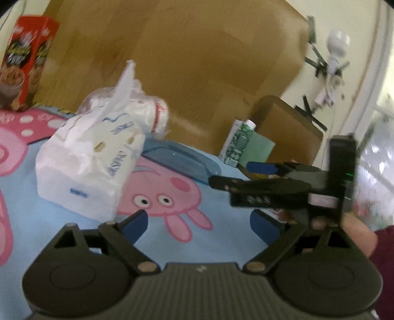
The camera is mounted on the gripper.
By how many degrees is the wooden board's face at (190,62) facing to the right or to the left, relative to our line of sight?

9 degrees right

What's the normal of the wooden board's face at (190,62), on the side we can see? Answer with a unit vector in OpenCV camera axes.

[0.19, 0.49, -0.85]

